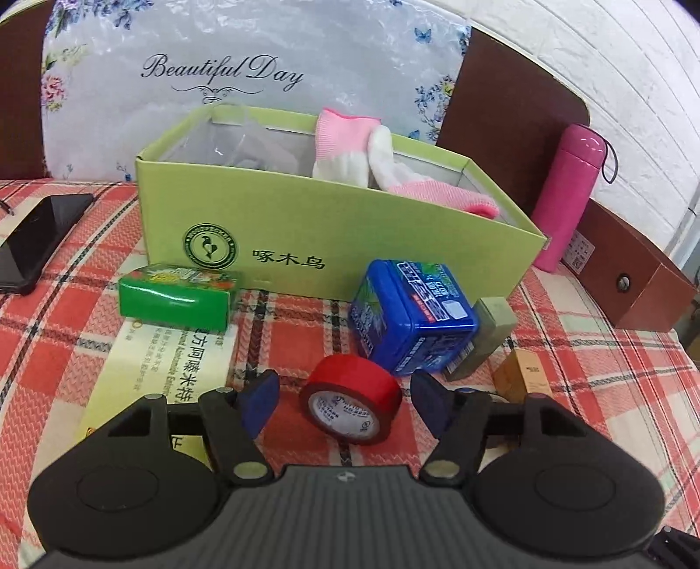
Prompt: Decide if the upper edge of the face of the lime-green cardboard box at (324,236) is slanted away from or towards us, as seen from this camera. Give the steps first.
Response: Normal (right, down, forward): [0.09, 0.69, -0.72]
Result: Towards.

